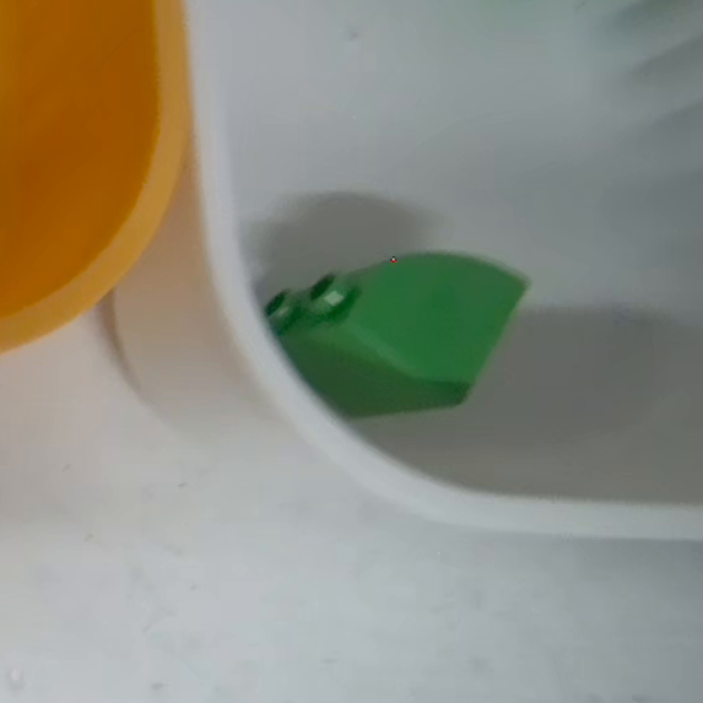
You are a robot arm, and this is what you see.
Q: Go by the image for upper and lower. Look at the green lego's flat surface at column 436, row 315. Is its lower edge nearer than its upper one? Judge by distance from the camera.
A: Yes
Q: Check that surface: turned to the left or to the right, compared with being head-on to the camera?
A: Right
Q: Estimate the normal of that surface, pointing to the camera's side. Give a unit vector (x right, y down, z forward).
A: x=0.56, y=-0.13, z=-0.82
